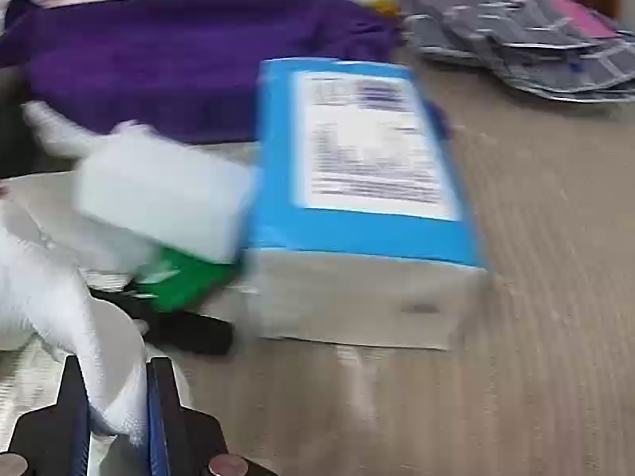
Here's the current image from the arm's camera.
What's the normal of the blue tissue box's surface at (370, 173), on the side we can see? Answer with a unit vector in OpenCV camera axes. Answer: [0.10, -0.70, -0.71]
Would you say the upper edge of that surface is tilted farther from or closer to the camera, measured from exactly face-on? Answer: Farther from the camera.
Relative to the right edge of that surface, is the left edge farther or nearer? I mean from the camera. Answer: Nearer.
